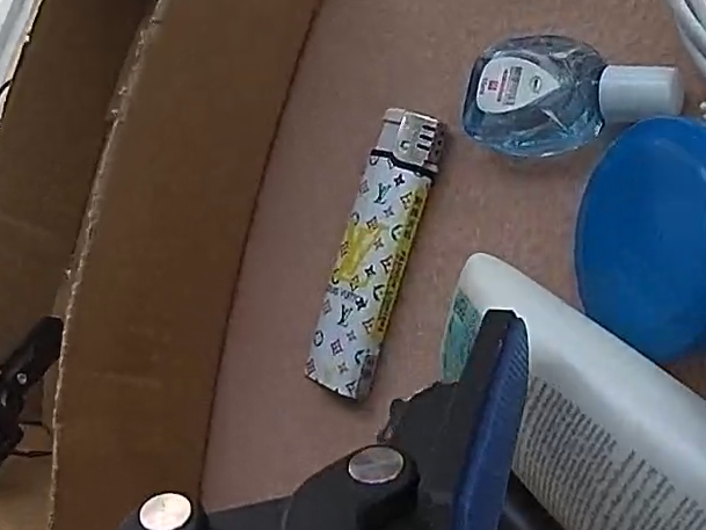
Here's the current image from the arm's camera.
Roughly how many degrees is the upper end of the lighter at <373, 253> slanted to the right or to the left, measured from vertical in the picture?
18 degrees right
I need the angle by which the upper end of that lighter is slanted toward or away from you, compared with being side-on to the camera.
0 degrees
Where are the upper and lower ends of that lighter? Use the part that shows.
<422, 113> and <330, 395>
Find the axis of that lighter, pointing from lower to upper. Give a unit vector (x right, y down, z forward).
(0.32, -0.95, -0.02)
